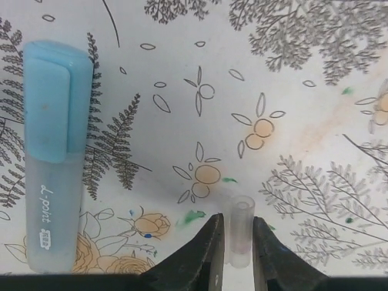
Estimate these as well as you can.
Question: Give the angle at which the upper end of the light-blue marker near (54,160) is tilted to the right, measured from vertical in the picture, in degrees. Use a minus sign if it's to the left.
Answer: 1

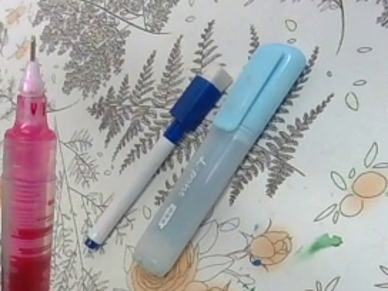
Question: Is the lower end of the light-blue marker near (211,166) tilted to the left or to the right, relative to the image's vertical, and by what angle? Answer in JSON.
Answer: {"direction": "left", "degrees": 33}

